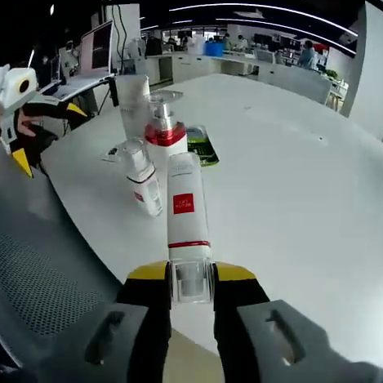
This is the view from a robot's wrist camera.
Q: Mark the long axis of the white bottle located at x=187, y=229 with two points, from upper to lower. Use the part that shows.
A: x=182, y=153 and x=193, y=304
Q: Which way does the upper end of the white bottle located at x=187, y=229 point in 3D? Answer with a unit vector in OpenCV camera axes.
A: [-0.07, -0.87, 0.49]
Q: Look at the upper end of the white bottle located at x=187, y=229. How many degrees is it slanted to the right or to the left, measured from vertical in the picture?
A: 4° left.
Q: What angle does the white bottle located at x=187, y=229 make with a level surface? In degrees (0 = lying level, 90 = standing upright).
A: 11°.
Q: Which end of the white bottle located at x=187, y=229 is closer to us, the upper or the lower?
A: Lower.
